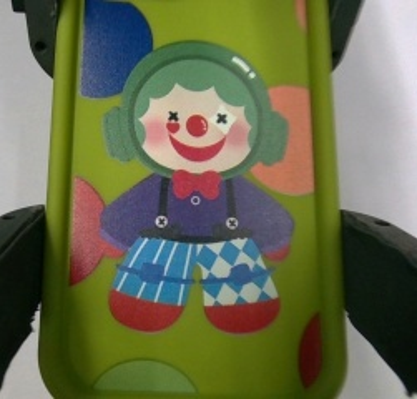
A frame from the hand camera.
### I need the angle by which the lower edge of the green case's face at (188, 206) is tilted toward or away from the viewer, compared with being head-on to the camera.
Toward the viewer by 6 deg.

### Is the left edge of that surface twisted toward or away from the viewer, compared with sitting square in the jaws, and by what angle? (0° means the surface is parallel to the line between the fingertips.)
0 deg.

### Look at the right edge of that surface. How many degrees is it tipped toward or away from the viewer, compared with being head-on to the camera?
Away from the viewer by 6 deg.

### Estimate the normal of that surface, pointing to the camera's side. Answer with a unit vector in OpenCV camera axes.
[0.15, -0.13, -0.98]

